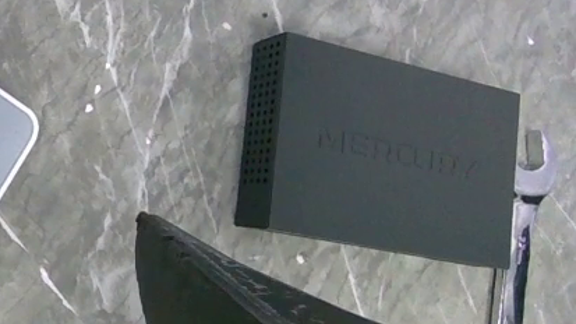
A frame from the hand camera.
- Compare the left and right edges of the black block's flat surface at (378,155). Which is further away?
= right
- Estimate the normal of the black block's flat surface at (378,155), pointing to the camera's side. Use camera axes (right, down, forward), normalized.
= (0.66, -0.05, -0.75)
